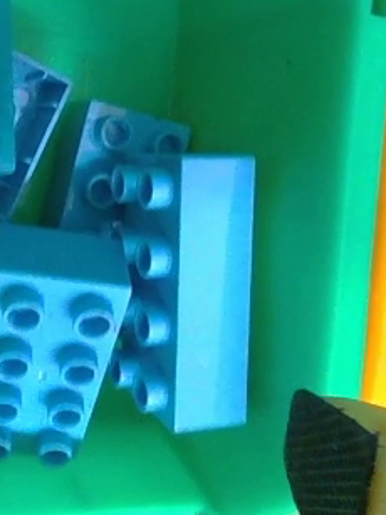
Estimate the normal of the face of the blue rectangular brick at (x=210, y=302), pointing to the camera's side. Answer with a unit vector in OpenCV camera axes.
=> [0.46, 0.17, -0.87]
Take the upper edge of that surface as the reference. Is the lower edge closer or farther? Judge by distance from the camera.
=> farther
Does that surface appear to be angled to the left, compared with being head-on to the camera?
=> no
